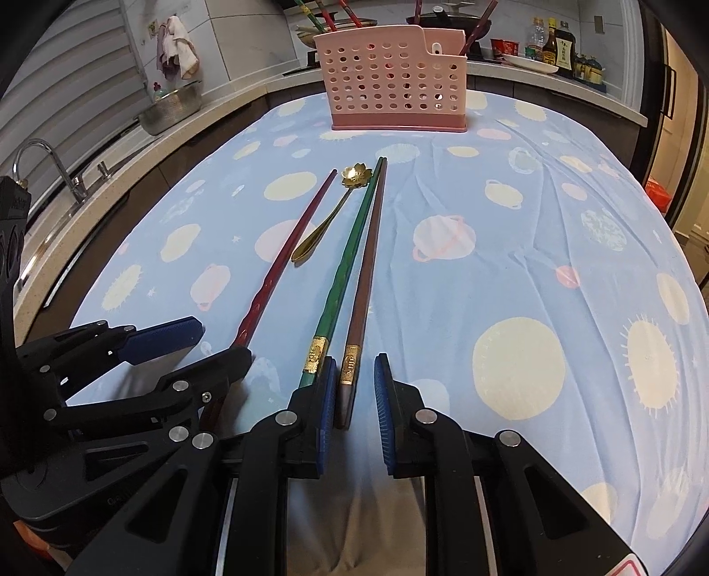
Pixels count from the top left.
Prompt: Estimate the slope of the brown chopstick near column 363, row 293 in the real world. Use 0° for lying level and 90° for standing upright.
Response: 1 degree

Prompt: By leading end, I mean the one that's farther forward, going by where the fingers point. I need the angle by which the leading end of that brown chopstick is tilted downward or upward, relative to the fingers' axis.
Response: 39 degrees up

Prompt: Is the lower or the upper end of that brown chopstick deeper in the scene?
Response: upper

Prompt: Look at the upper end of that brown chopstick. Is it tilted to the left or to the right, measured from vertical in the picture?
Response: right

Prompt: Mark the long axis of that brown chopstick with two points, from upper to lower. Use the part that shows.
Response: column 385, row 157 and column 339, row 428

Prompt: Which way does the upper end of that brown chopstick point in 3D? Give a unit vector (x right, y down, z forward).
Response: [0.15, -0.78, 0.61]

